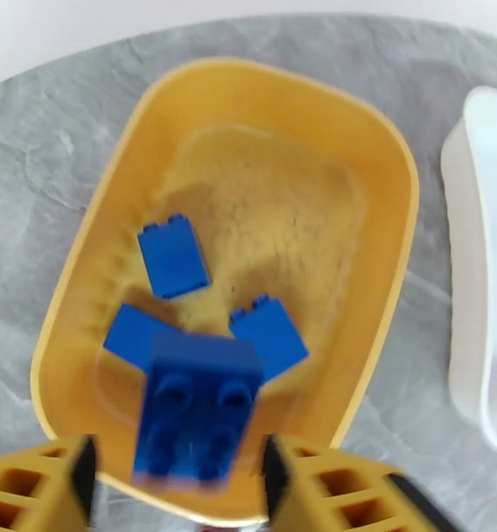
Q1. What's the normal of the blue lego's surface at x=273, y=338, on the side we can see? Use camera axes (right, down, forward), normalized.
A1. x=0.02, y=-0.14, z=-0.99

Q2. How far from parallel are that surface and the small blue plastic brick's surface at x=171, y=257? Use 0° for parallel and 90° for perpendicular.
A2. 1 degree.

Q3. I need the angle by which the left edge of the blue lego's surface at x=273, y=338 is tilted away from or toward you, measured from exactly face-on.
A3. Toward by 5 degrees.

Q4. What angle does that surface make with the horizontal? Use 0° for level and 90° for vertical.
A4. 0 degrees.

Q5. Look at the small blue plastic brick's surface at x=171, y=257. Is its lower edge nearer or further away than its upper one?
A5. Nearer.

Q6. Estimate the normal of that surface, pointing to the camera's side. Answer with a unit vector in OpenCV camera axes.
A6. x=0.00, y=-0.15, z=-0.99

